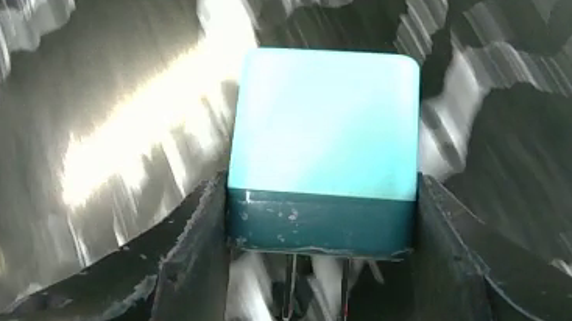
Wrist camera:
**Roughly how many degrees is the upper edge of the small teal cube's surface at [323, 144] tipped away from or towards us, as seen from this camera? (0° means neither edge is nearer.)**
Away by 7 degrees

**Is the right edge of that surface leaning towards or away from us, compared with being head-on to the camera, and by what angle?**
Towards by 3 degrees

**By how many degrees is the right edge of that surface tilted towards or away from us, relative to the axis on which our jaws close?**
Towards by 2 degrees

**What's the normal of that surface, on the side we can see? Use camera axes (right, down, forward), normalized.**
[-0.11, -0.10, -0.99]

